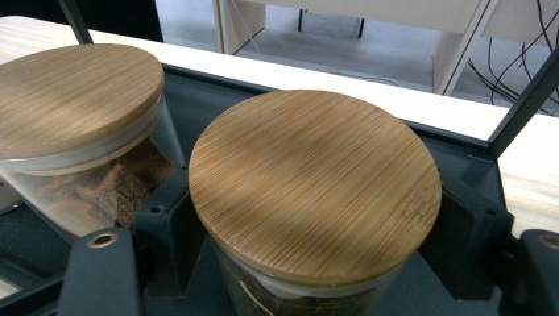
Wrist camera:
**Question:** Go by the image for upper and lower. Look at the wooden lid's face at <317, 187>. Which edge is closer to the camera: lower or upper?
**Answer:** lower

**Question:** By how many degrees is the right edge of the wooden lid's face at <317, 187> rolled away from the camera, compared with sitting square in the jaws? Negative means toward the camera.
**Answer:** 1

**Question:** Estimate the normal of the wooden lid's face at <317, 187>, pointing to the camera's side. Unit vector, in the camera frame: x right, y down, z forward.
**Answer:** x=0.03, y=-0.69, z=-0.73

